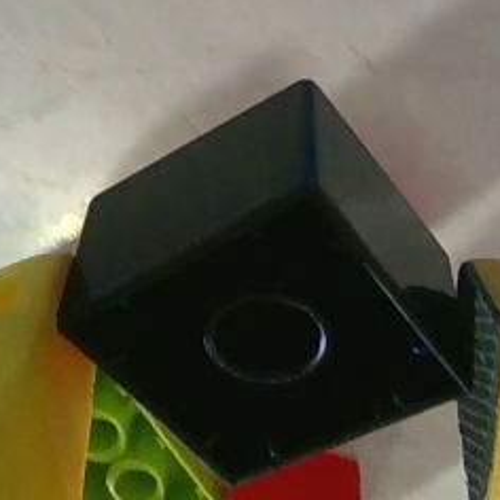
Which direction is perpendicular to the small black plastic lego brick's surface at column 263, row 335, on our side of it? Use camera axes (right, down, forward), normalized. [-0.03, 0.65, -0.76]
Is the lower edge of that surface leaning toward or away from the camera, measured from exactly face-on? Away.
